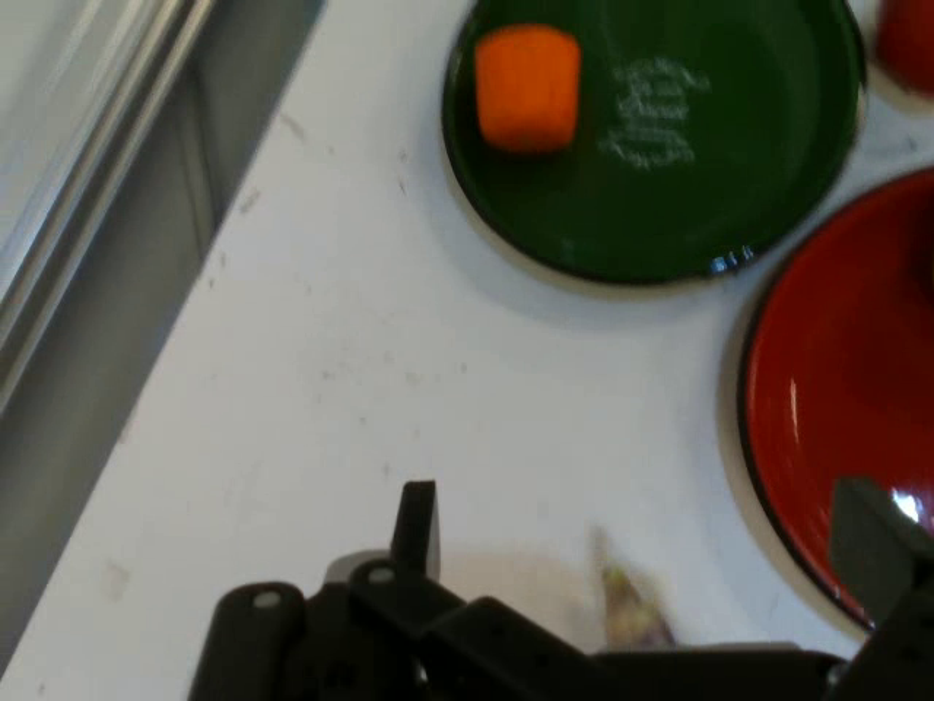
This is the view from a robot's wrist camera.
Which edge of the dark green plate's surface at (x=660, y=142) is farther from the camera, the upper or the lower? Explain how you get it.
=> Normal (right, down, forward): [-0.20, -0.23, -0.95]
Result: The upper edge.
